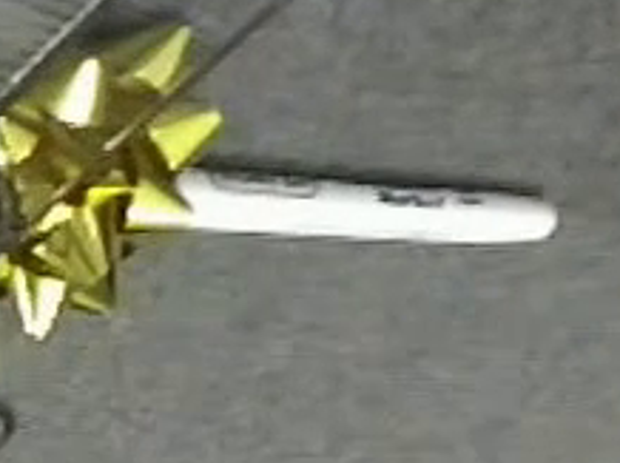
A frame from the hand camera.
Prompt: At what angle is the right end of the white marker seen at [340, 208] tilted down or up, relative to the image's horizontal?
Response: 4 degrees down

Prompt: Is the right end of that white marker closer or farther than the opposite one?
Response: Farther

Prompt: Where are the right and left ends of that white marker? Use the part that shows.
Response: [556, 223] and [140, 194]

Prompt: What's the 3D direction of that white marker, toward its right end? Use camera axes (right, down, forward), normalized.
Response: x=0.87, y=0.09, z=0.48

